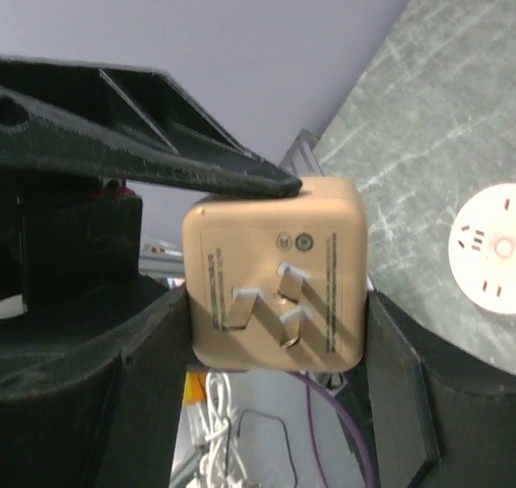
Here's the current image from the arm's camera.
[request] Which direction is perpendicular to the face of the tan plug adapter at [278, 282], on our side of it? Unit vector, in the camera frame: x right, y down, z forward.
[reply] x=-0.17, y=0.22, z=-0.96
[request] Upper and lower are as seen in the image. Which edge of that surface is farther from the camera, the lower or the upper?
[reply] Lower
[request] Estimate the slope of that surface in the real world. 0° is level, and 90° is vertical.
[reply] 55°
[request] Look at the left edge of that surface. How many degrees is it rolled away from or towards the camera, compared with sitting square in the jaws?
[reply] 4° away
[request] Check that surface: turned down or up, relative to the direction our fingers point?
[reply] Up
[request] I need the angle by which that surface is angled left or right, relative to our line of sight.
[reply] 8° left
